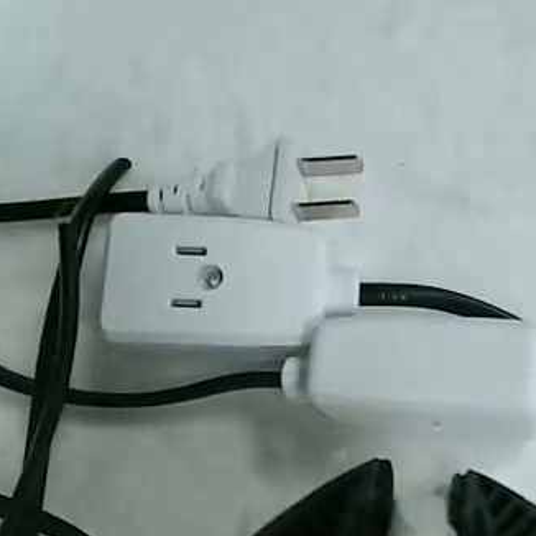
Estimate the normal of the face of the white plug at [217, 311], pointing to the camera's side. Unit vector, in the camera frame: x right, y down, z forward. (-0.22, -0.39, -0.89)
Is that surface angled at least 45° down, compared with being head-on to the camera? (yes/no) No.
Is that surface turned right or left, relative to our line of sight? Left.
